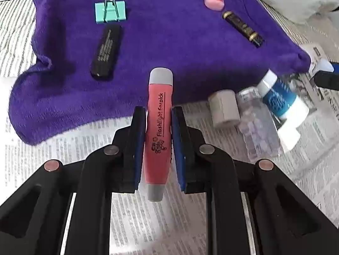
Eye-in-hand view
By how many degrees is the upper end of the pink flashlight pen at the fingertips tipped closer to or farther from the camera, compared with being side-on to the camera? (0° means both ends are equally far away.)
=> 9° farther from the camera
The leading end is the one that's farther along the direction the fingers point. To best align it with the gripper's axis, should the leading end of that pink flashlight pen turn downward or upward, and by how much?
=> turn it 45° downward
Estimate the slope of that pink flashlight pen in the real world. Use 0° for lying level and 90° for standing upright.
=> 8°
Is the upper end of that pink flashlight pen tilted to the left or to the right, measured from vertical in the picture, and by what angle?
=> 3° to the right
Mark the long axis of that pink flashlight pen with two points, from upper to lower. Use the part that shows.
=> x=161, y=67 and x=155, y=201
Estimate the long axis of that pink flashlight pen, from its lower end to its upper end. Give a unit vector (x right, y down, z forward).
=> [0.02, -0.98, 0.19]
